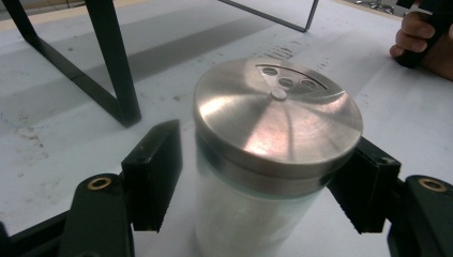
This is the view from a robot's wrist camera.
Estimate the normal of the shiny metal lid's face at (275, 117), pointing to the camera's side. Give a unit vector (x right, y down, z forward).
x=0.09, y=-0.70, z=-0.71
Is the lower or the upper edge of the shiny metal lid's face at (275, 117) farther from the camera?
Upper.
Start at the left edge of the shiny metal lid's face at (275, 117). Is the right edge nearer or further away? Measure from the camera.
Further away.
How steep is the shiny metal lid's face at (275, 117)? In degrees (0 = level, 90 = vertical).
1 degree.
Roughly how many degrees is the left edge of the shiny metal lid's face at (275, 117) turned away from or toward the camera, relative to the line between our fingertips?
Toward by 5 degrees.
